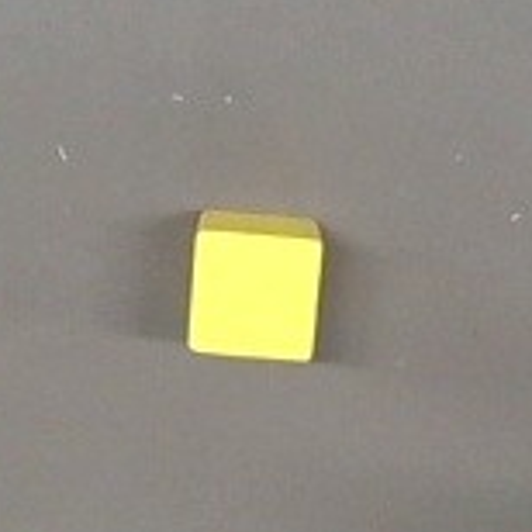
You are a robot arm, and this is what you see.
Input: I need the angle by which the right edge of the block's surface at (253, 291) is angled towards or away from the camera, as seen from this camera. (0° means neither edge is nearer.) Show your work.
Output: Normal (right, down, forward): [0.00, 0.17, -0.98]
Result: 1° towards
